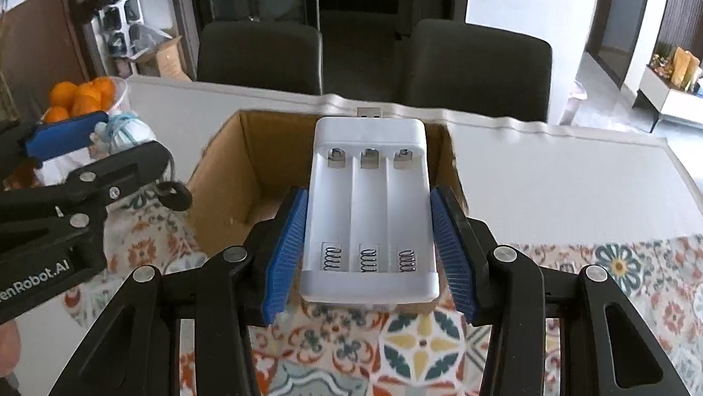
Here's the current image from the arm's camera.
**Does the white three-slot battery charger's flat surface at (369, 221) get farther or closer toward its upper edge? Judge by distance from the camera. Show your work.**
Normal (right, down, forward): (-0.01, -0.46, -0.89)
Result: Farther

